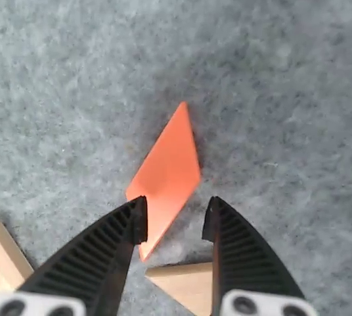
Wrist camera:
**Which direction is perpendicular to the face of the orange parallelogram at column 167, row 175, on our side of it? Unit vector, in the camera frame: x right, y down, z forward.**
x=-0.24, y=0.07, z=-0.97

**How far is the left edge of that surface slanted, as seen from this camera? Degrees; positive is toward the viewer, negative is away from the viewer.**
-16

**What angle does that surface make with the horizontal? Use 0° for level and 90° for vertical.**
5 deg.

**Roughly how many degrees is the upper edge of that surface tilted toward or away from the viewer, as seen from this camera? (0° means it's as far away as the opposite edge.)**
8 deg toward.

